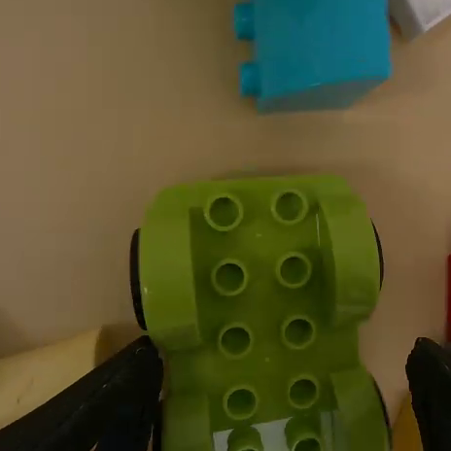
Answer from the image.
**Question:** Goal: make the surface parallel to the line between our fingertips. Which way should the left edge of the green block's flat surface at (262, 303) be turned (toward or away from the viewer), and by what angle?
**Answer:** turn it 9° away from the viewer

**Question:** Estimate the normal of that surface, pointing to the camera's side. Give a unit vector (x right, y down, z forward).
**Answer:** x=0.02, y=0.06, z=-1.00

